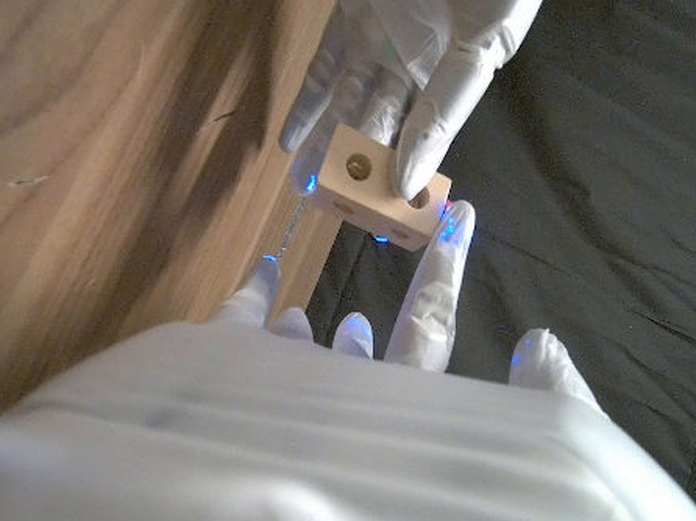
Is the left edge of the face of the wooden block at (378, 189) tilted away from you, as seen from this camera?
no
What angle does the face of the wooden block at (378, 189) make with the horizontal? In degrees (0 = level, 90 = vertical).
83 deg
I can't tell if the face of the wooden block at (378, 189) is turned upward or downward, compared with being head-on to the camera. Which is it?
up
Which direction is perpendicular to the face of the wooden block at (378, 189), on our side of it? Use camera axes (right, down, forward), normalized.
x=0.08, y=-0.24, z=-0.97
